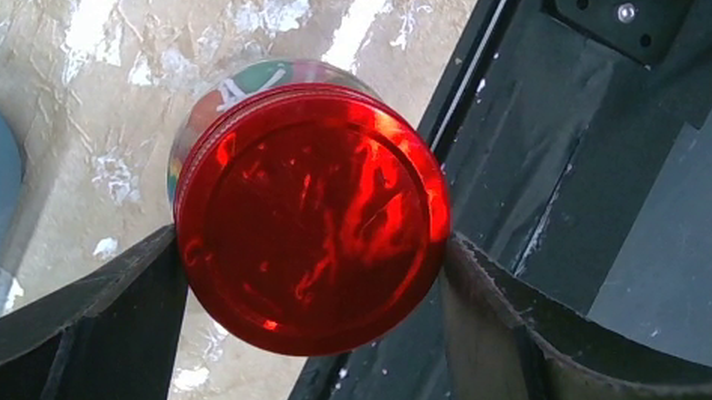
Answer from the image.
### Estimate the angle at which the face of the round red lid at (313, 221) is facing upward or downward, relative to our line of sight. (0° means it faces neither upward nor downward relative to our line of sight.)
Down by 16 degrees

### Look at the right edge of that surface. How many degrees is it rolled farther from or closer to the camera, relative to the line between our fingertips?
Farther by 10 degrees

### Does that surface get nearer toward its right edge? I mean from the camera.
No

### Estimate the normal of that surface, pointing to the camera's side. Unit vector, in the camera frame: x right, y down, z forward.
x=0.20, y=0.24, z=-0.95

